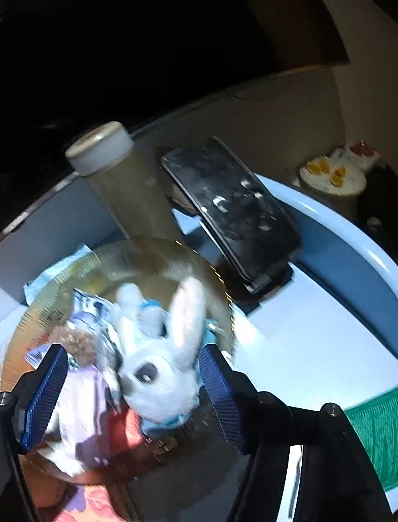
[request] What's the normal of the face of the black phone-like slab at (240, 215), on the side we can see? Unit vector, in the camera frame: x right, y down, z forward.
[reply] [0.04, -0.27, -0.96]
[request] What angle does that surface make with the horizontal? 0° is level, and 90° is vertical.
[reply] 33°
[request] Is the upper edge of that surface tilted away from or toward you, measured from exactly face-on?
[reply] away from me
